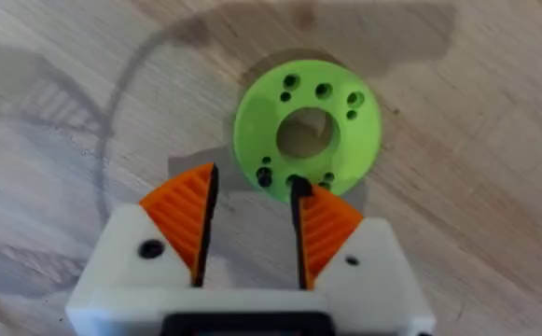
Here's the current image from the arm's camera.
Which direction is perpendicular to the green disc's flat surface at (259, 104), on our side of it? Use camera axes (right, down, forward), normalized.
[0.07, 0.34, -0.94]
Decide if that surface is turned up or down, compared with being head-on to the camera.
Down.
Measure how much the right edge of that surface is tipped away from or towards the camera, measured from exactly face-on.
Away by 2°.
